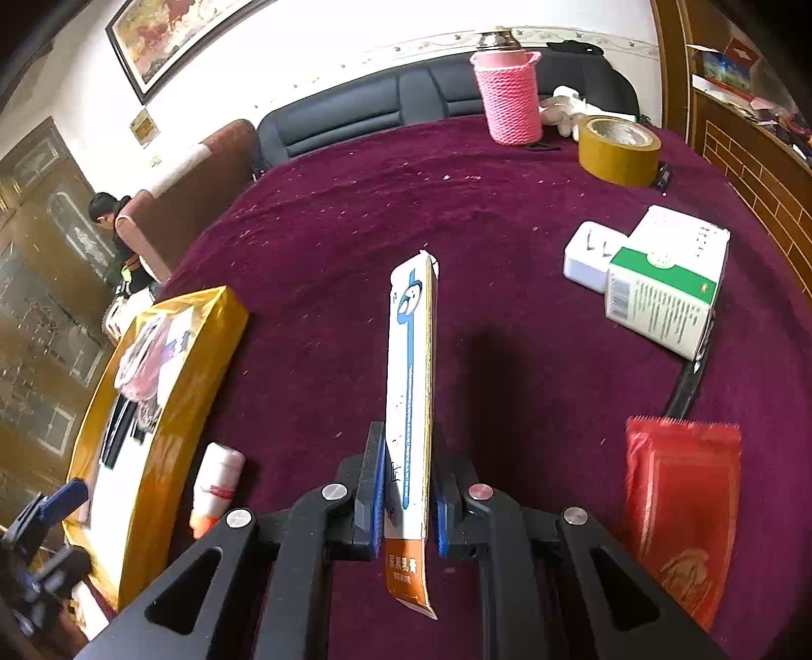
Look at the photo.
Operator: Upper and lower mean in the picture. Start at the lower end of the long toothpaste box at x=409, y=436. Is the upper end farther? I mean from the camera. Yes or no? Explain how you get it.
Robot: Ends: upper x=415, y=250; lower x=400, y=618
Axis, lower to upper (right, down, forward): [0.04, -0.86, 0.51]
Result: yes
